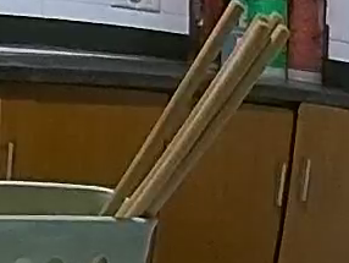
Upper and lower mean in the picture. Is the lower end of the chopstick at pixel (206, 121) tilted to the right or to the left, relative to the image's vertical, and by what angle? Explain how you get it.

Ends: lower (130, 224); upper (277, 17)
Result: 35 degrees left

